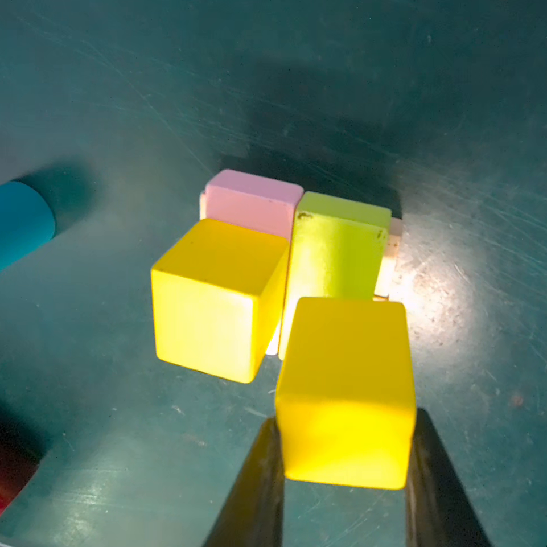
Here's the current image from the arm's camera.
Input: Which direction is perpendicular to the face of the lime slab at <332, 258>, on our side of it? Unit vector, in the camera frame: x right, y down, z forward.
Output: x=-0.27, y=0.50, z=-0.82
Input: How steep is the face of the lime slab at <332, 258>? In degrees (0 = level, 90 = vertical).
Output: 3 deg
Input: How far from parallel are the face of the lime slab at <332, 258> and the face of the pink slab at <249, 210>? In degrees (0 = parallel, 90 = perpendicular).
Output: 4 deg
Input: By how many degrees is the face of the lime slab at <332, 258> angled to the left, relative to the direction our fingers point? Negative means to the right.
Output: 9
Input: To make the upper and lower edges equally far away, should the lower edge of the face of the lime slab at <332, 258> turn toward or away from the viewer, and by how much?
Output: Turn it toward the viewer by 28 deg
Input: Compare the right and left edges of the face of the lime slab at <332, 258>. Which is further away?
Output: The left edge
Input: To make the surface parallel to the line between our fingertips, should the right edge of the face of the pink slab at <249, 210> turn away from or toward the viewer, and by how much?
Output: Turn it away from the viewer by 10 deg
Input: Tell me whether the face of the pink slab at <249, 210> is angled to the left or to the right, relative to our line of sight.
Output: To the left
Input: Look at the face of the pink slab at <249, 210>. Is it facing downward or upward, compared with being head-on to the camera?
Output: Downward
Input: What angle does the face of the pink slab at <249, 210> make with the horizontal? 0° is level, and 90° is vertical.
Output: 7 deg
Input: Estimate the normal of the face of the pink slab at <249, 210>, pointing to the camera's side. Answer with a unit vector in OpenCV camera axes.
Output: x=-0.29, y=0.43, z=-0.85
